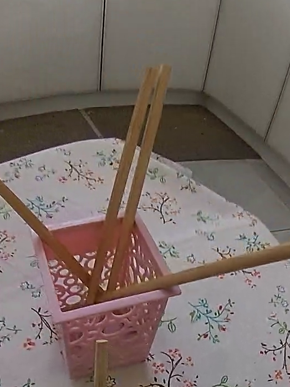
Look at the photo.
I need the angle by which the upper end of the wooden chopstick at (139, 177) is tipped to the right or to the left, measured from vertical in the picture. To the right by 14 deg.
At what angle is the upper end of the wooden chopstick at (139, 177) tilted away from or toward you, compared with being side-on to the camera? Toward me by 1 deg.
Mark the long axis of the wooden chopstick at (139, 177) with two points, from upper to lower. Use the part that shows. (166, 64) and (111, 291)
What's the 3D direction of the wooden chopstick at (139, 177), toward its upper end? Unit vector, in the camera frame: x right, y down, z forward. [0.24, -0.97, -0.06]
